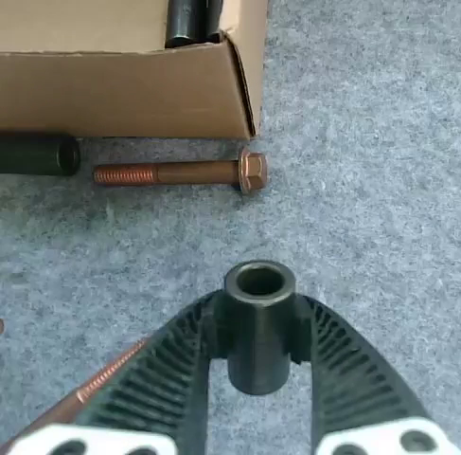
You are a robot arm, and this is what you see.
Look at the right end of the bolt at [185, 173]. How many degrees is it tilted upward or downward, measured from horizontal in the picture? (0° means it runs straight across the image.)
Up by 2°
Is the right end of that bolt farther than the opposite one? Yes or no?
No
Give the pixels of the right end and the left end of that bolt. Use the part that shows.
[267, 171] and [93, 176]
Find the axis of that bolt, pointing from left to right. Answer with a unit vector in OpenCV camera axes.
(0.97, -0.02, -0.24)
